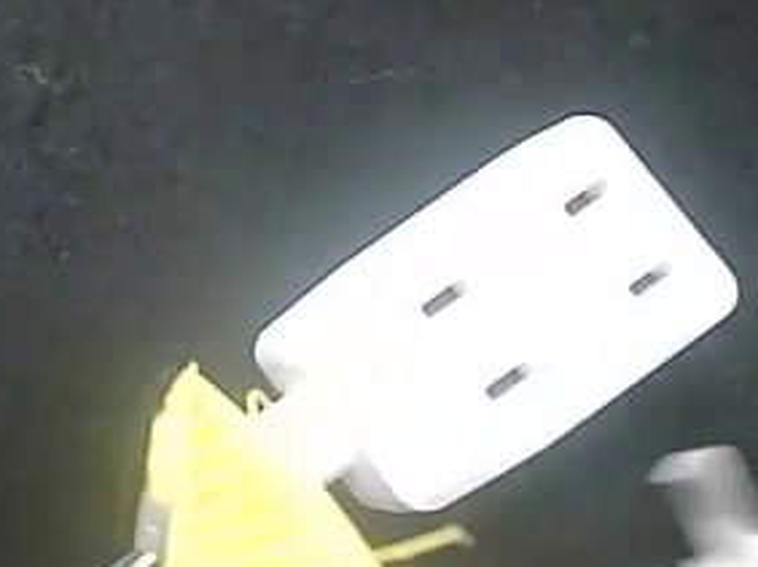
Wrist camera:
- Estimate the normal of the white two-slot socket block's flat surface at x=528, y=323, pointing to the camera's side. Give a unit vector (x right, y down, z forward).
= (0.34, -0.14, -0.93)
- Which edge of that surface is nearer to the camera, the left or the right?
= the left edge
